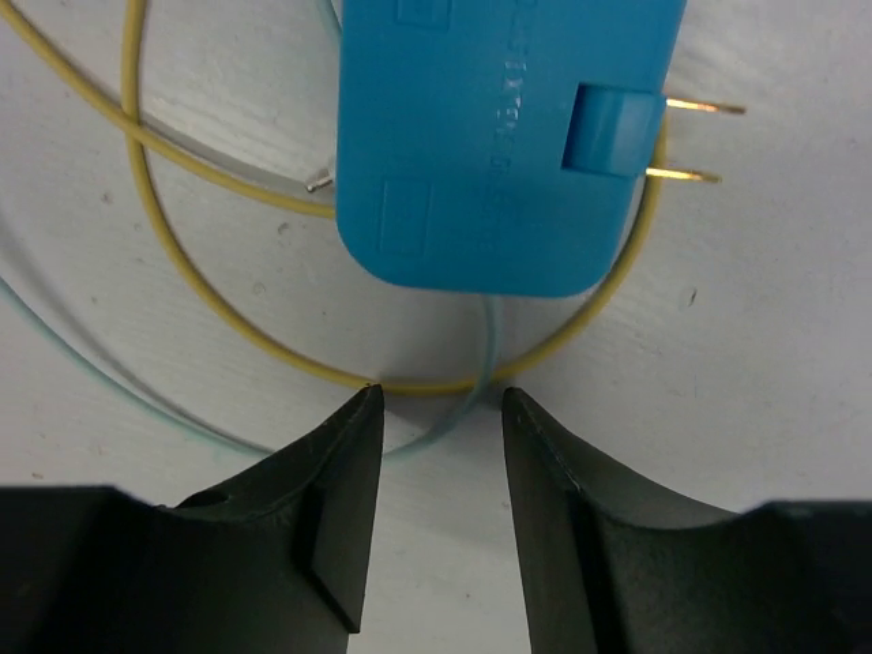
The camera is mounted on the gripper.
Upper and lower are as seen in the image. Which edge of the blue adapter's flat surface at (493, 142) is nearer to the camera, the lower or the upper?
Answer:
the upper edge
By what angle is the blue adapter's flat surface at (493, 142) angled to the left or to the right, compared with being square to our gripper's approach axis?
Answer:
0°
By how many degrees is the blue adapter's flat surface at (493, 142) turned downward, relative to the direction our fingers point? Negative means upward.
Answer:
-21
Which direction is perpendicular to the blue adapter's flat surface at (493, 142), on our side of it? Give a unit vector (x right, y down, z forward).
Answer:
[-0.01, 0.47, -0.88]
